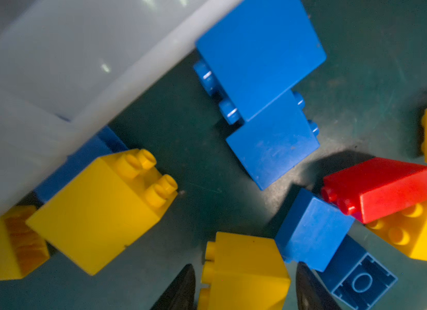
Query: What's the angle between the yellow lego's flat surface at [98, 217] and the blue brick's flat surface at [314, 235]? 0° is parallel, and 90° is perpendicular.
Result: 5°
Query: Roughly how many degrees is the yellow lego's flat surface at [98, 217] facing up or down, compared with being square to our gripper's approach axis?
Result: 14° up
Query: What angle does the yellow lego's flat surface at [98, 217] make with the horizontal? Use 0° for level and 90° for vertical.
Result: 4°
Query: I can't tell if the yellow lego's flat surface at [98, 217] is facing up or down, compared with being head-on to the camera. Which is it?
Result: Down
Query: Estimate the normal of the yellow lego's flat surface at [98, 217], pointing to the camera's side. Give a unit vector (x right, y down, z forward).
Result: x=0.01, y=0.16, z=-0.99
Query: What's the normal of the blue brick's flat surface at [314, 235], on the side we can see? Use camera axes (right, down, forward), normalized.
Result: x=-0.08, y=0.16, z=-0.98
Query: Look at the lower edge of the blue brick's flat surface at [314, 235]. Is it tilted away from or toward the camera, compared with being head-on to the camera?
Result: Away from the camera
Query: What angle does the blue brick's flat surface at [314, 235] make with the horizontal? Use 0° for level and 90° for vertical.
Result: 1°
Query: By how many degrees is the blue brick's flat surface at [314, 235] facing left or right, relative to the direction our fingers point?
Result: 5° right
